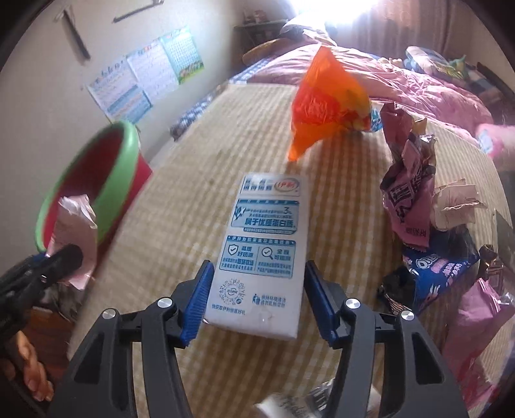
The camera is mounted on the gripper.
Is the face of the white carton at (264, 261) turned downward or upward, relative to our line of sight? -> up
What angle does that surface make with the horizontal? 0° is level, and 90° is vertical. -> 2 deg
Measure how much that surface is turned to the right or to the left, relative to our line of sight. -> 9 deg left
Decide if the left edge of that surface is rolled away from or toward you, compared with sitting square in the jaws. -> away
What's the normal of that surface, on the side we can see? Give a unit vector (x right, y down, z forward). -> x=-0.18, y=-0.53, z=-0.83
